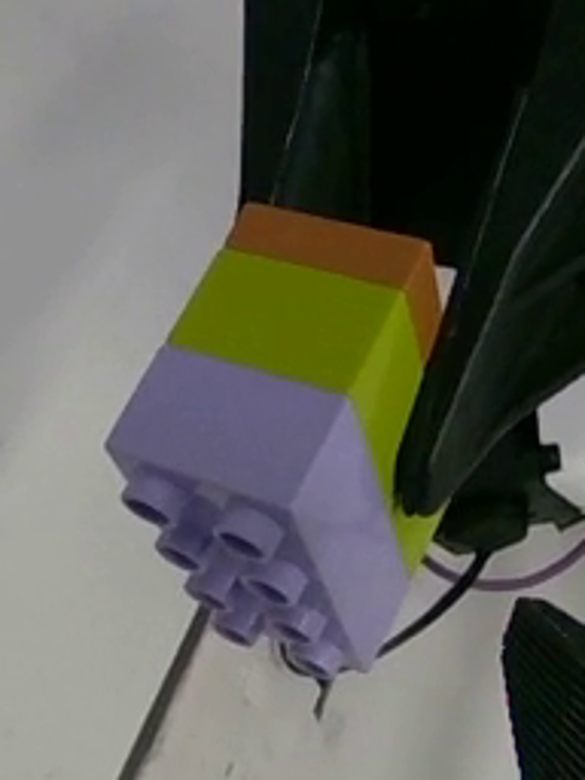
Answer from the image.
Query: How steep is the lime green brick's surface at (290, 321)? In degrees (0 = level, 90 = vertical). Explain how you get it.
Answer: Normal (right, down, forward): (-0.18, -0.53, -0.83)
Up: (0.83, -0.23, -0.51)
Result: 67°.
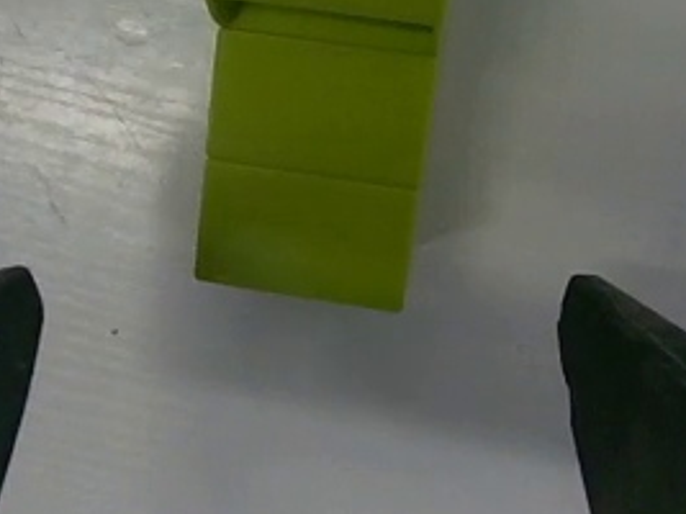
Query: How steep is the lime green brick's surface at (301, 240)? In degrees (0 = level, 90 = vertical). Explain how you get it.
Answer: Normal (right, down, forward): (-0.09, 0.35, -0.93)
Up: (-0.13, 0.31, -0.94)
Result: 3°.
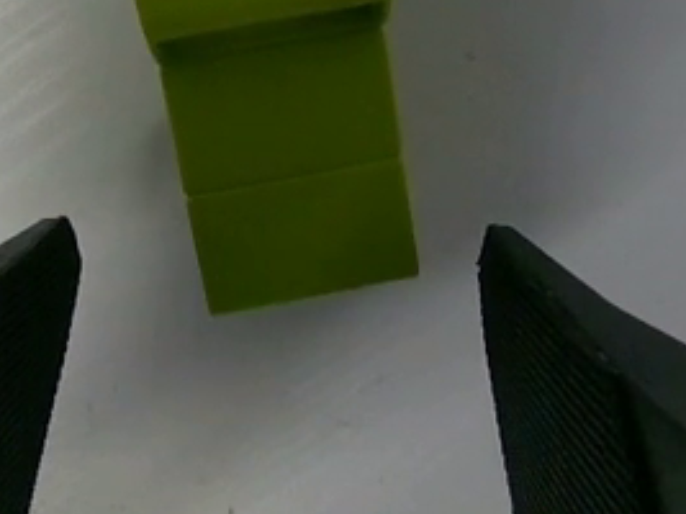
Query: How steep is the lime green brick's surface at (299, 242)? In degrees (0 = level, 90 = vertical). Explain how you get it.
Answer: Normal (right, down, forward): (0.14, 0.42, -0.90)
Up: (0.13, 0.40, -0.91)
Result: 1°.
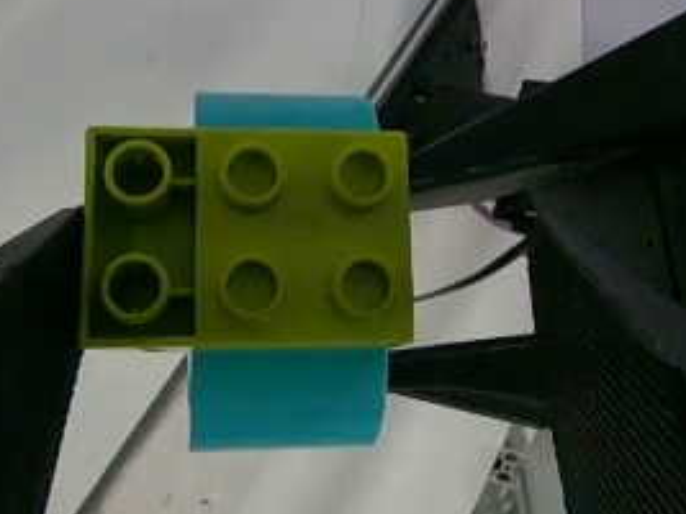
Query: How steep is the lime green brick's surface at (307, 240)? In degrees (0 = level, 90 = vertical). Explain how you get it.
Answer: Normal (right, down, forward): (0.18, 0.02, -0.98)
Up: (0.87, 0.24, -0.44)
Result: 54°.
